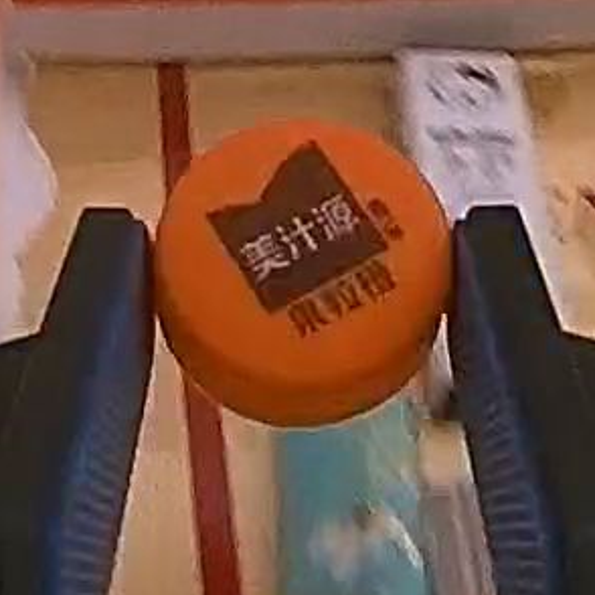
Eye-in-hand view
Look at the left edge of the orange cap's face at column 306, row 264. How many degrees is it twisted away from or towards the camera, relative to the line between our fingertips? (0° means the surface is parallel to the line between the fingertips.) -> 1° towards the camera.
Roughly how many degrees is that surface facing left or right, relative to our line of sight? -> 2° right.
